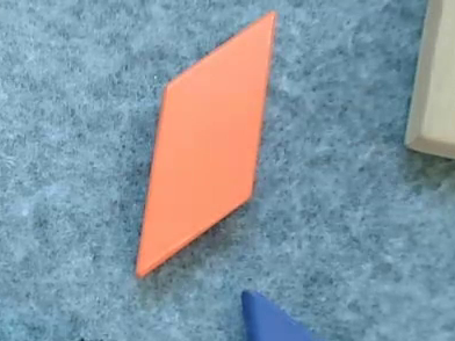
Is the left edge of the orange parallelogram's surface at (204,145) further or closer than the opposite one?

closer

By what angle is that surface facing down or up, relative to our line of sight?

19° up

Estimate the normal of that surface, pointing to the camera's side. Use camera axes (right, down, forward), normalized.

(0.18, -0.27, -0.95)

